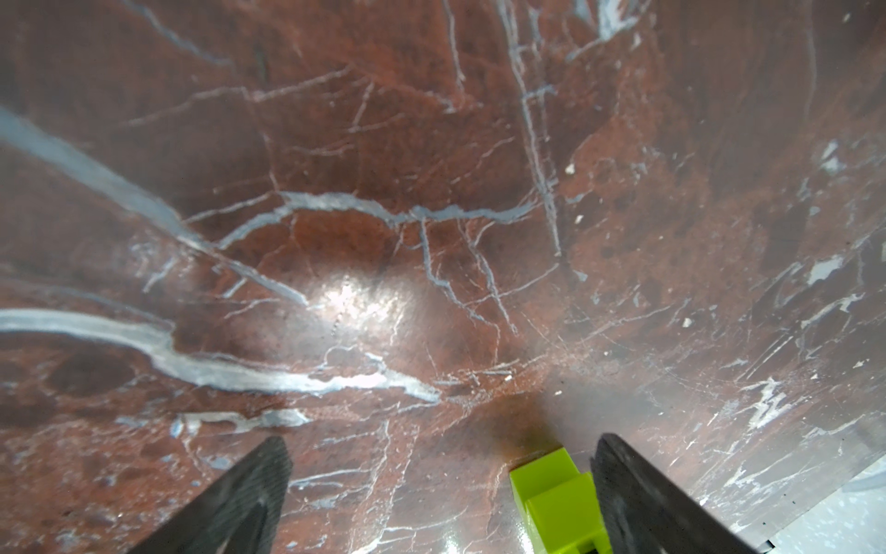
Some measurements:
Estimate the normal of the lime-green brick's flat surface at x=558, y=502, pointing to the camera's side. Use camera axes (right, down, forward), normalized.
[-0.31, -0.69, -0.65]
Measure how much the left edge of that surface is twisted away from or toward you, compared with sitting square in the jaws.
18 deg away
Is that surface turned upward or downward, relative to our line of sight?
Up
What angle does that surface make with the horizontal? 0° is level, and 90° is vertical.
84 deg
